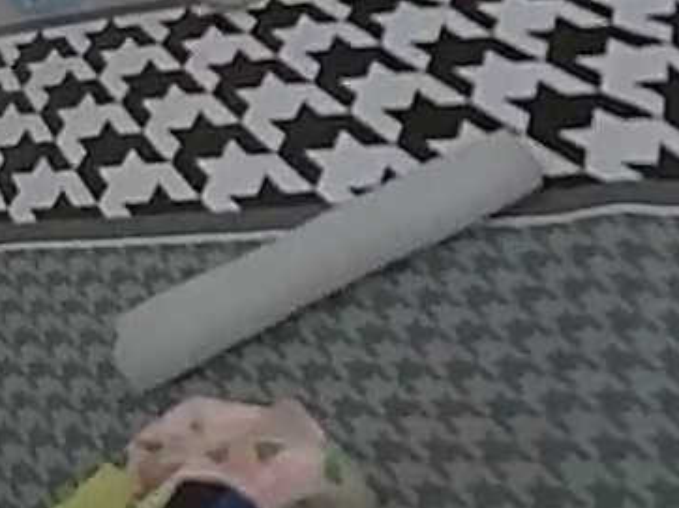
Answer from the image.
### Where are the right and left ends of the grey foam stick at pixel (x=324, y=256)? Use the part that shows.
(x=534, y=150) and (x=117, y=364)

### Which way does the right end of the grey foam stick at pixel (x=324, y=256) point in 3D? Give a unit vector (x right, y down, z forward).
(0.89, -0.45, 0.06)

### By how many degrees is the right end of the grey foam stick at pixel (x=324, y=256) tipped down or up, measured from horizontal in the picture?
27° up.

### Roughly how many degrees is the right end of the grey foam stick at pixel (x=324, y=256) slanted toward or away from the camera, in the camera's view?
3° away.

